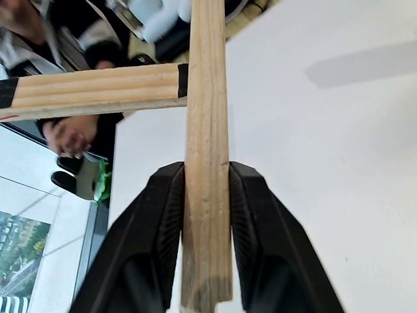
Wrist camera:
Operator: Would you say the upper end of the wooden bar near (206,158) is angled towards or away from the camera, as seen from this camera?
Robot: away from the camera
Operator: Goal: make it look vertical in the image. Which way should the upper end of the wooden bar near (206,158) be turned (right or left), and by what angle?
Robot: 0 degrees
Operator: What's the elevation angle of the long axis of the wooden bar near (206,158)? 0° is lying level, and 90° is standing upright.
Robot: 12 degrees
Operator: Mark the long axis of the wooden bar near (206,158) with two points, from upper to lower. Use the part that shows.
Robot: (207,0) and (206,312)
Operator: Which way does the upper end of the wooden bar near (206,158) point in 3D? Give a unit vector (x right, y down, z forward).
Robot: [0.00, -0.94, 0.35]
